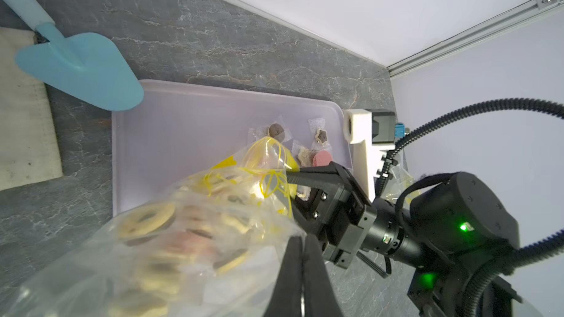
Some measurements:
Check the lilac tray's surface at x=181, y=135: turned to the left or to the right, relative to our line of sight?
right
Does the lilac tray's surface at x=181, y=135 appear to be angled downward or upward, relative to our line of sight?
up
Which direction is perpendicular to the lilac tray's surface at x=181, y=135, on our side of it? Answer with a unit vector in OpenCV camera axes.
x=0.58, y=-0.11, z=-0.81
